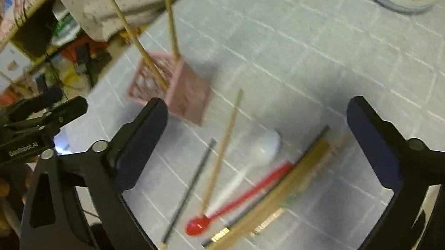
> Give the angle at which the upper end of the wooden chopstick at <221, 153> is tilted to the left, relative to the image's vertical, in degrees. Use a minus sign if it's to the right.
-18
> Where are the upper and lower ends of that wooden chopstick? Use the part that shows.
<242, 89> and <201, 215>
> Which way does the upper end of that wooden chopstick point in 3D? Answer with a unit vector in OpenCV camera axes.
[0.31, -0.94, 0.10]
